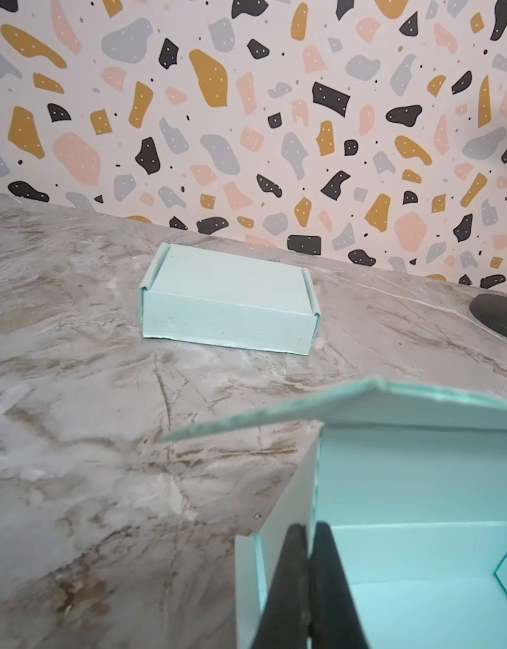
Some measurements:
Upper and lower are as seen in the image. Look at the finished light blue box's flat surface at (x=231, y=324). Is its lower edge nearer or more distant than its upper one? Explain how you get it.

Normal (right, down, forward): [0.02, 0.42, -0.91]
Result: More distant

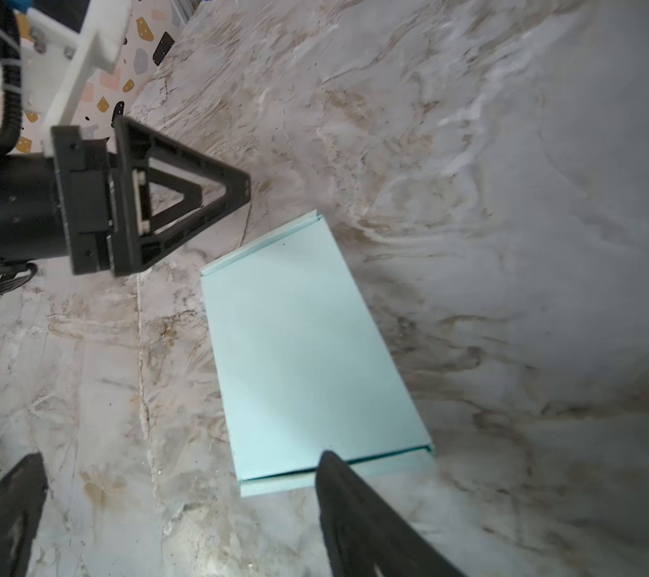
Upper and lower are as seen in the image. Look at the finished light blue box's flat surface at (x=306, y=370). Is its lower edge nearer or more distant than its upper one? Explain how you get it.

Normal (right, down, forward): [-0.20, -0.40, -0.89]
Result: Nearer

